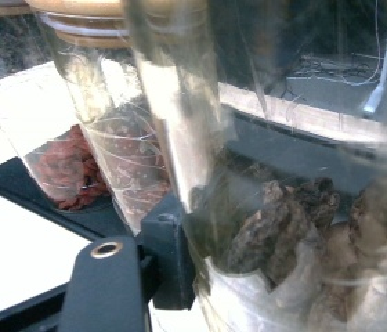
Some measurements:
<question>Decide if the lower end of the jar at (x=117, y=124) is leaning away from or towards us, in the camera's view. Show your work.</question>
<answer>Ends: lower (x=150, y=228); upper (x=77, y=0)
Axis, upper to lower (right, down, forward): x=0.14, y=0.83, z=0.54
Result: away</answer>
